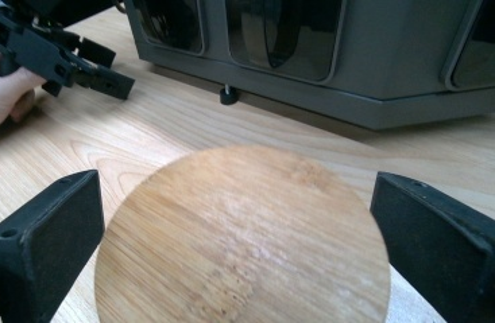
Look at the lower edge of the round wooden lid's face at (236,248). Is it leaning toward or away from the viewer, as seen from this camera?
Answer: toward
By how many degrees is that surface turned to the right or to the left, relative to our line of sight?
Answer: 6 degrees left
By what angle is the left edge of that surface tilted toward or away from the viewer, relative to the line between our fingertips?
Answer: 10 degrees away
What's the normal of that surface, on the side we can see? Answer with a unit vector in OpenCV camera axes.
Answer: [-0.07, -0.66, -0.75]
